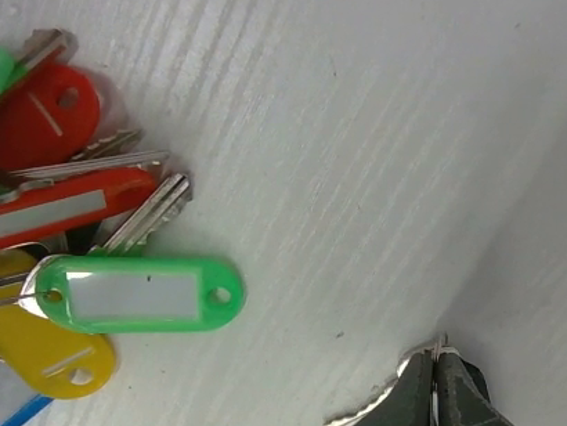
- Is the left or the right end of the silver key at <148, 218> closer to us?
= Right.
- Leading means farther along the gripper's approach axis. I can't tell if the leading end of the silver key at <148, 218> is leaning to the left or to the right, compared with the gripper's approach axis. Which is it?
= Right.
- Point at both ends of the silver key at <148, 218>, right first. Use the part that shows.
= <190, 180> and <104, 257>
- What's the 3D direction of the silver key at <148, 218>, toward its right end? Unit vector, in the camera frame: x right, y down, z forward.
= x=0.74, y=-0.65, z=-0.17
